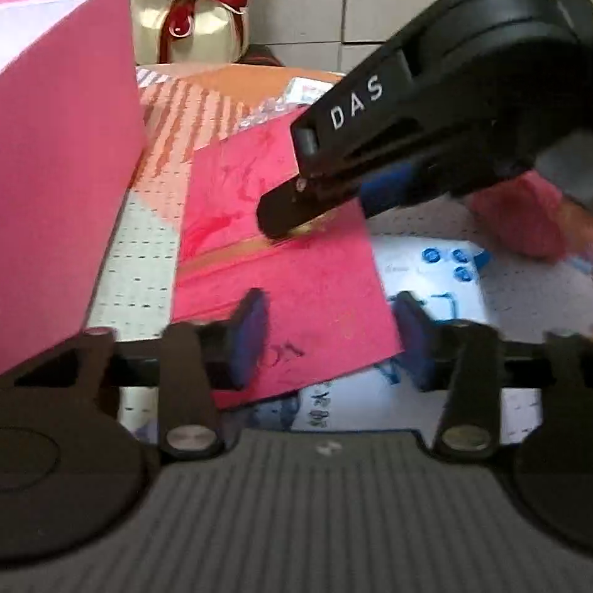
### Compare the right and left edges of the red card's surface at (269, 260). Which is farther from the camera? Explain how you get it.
Normal (right, down, forward): x=-0.42, y=-0.56, z=-0.71
Result: The left edge.

